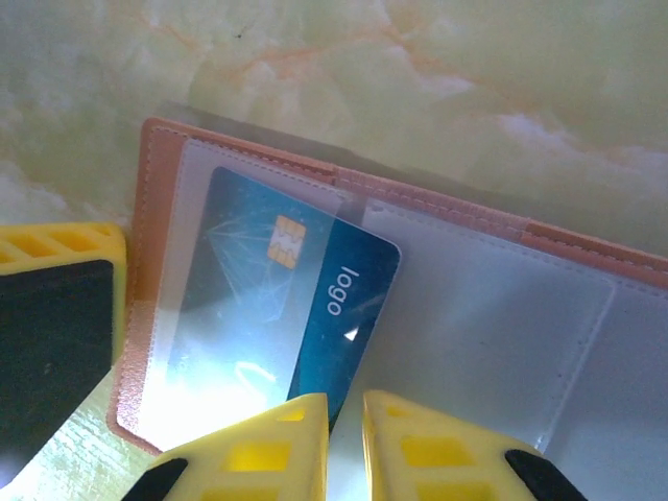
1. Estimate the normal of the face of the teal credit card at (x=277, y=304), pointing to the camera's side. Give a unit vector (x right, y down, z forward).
[-0.38, 0.10, -0.92]
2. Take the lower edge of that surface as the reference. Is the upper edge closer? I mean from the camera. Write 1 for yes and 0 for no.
1
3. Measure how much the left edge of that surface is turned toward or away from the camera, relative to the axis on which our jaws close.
Away from the camera by 22 degrees
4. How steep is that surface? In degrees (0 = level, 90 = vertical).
2 degrees
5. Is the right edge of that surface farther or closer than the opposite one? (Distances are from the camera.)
Closer
